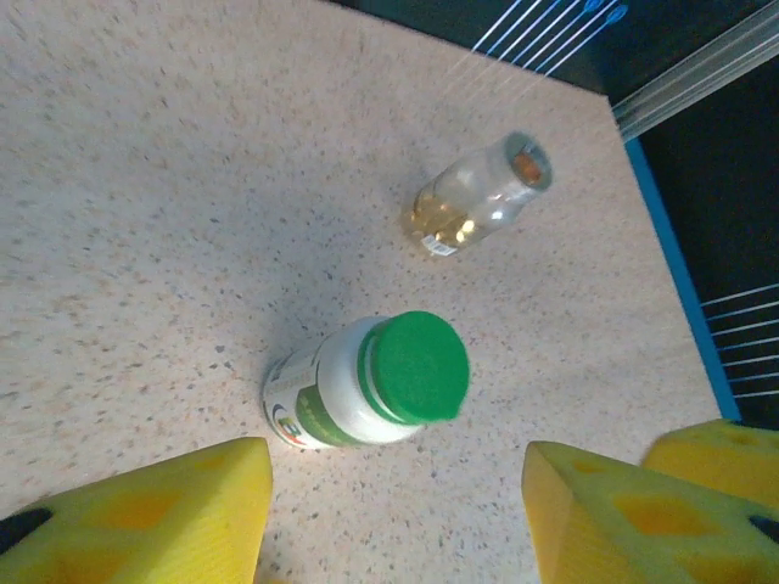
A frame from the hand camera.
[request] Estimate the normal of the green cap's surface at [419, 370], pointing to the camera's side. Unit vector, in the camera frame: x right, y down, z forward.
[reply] [0.52, -0.30, -0.80]
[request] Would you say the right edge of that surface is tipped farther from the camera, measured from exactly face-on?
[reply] yep
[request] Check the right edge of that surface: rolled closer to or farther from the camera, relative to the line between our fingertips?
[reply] farther from the camera
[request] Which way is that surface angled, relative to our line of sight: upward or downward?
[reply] upward
